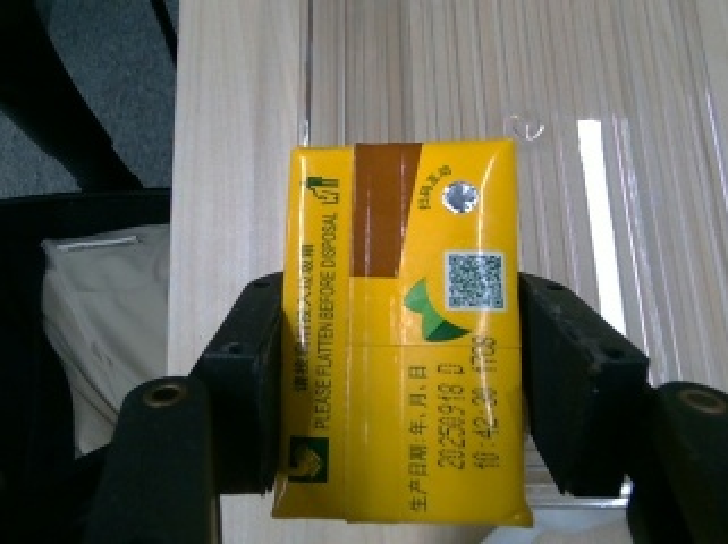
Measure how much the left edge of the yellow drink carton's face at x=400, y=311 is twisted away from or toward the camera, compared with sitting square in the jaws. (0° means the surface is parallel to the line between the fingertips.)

6 degrees away from the camera

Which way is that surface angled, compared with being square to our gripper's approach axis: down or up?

Up

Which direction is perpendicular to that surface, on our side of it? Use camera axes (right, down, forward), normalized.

(-0.08, -0.21, -0.97)

